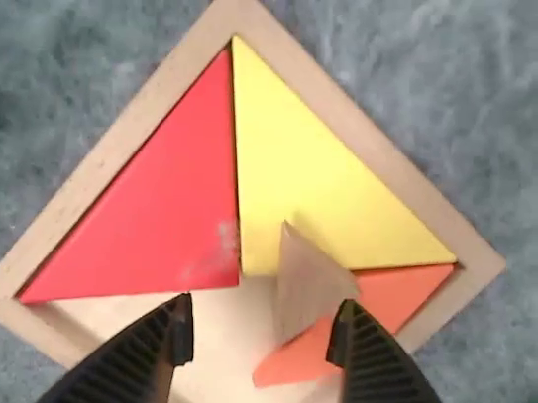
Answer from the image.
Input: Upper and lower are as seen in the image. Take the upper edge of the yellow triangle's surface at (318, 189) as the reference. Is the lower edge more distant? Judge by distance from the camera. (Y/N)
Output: Y
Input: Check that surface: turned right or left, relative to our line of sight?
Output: right
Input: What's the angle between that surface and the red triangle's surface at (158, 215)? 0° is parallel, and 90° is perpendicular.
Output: 2 deg
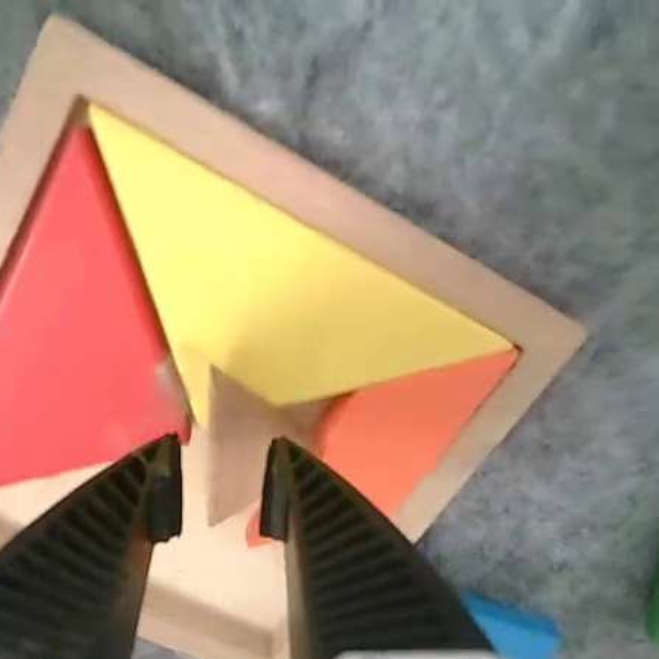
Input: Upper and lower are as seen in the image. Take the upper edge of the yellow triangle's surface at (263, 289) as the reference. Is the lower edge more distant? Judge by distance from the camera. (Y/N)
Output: Y
